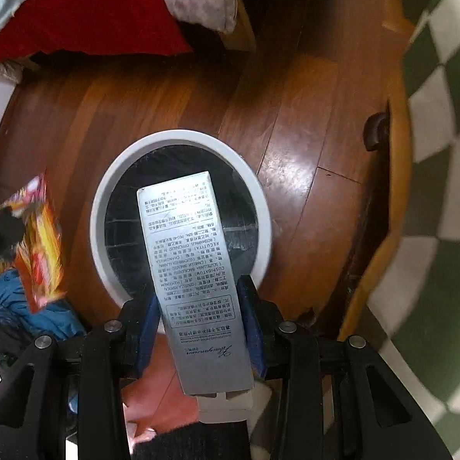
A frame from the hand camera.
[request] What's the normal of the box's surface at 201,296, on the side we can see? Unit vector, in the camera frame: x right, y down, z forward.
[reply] [-0.06, -0.09, -0.99]
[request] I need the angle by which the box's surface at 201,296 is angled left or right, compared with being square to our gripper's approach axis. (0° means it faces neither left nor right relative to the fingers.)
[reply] 11° left
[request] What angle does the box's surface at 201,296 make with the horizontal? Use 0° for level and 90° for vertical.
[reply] 12°
